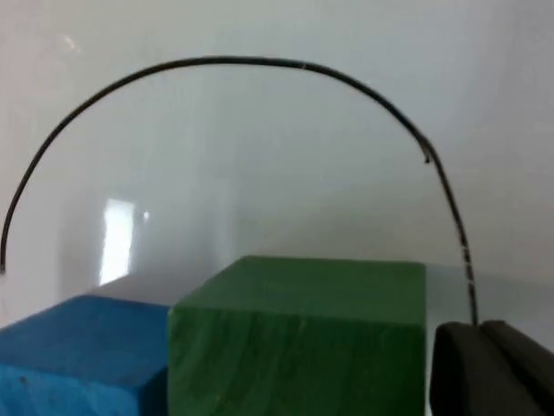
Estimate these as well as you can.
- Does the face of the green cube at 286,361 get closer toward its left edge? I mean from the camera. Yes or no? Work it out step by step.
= Normal (right, down, forward): x=-0.28, y=-0.01, z=-0.96
Result: no
